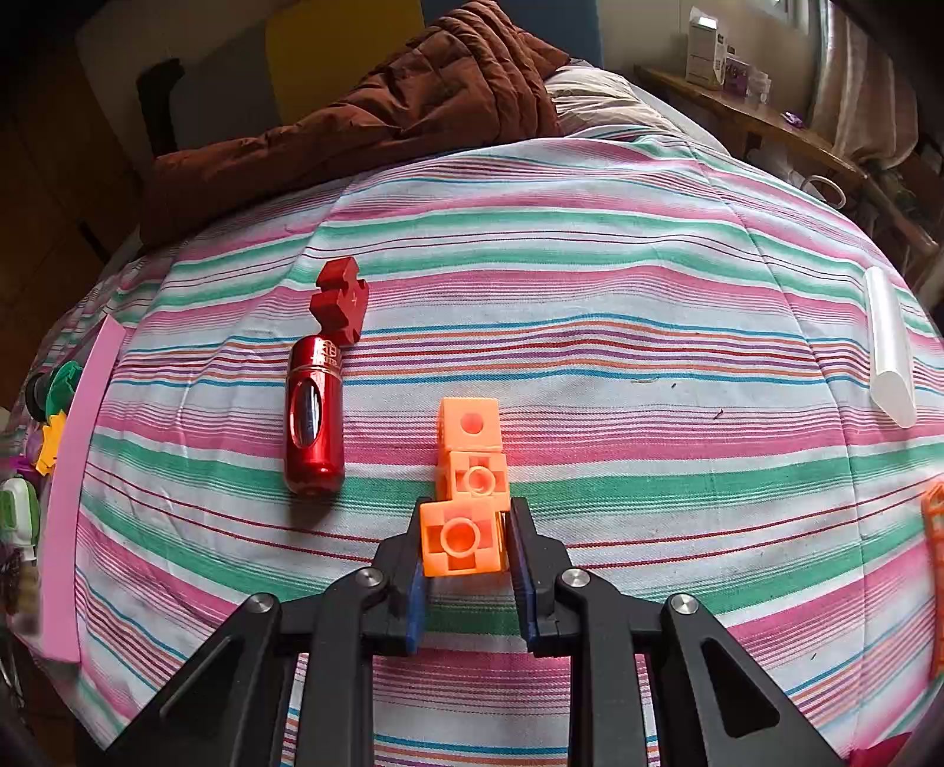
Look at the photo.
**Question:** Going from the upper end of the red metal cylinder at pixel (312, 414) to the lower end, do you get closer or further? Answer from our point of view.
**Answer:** closer

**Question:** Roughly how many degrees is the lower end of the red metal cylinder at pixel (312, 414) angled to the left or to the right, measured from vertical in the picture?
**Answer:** left by 1°

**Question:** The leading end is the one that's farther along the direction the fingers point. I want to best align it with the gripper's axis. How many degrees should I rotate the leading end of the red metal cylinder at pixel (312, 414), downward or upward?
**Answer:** turn it down by 50°

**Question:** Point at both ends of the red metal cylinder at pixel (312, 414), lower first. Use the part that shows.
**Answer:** (313, 493) and (315, 335)

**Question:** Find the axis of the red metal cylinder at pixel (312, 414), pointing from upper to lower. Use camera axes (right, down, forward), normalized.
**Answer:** [0.18, 0.86, -0.48]

